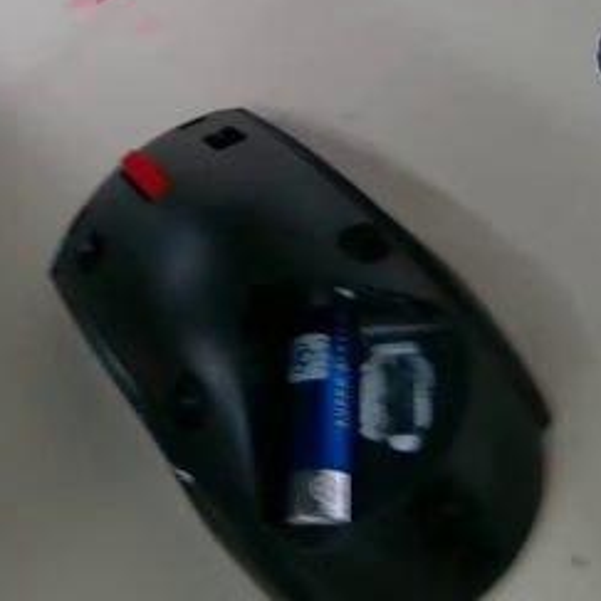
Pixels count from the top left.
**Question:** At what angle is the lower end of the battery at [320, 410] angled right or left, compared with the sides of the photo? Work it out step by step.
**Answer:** Ends: lower [320, 528]; upper [321, 301]
Result: 0°

